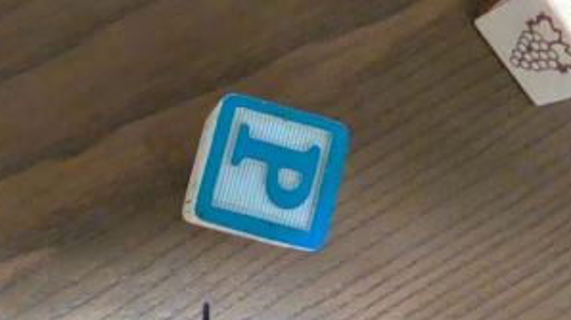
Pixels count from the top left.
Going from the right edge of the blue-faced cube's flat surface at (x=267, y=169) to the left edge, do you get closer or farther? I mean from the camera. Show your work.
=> Normal (right, down, forward): [0.23, -0.10, -0.97]
Result: closer
